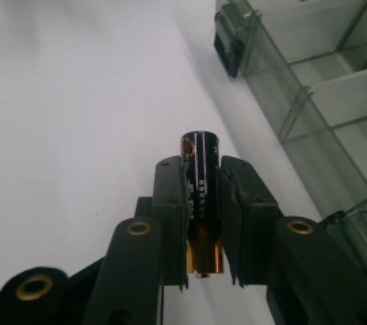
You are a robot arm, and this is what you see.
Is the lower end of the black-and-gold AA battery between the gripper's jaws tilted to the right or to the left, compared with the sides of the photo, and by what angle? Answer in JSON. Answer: {"direction": "right", "degrees": 3}
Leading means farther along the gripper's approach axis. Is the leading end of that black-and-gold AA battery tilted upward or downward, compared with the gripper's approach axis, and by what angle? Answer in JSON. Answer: {"direction": "up", "degrees": 51}
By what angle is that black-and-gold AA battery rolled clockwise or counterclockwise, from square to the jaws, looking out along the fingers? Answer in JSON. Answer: {"direction": "CCW", "degrees": 2}
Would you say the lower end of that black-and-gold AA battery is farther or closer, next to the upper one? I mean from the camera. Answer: Closer.
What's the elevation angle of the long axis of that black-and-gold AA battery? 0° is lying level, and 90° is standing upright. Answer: 6°.
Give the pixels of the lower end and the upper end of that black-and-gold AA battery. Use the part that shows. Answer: (x=207, y=276) and (x=199, y=131)
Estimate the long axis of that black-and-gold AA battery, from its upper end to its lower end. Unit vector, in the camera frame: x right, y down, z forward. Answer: x=0.03, y=0.94, z=-0.35
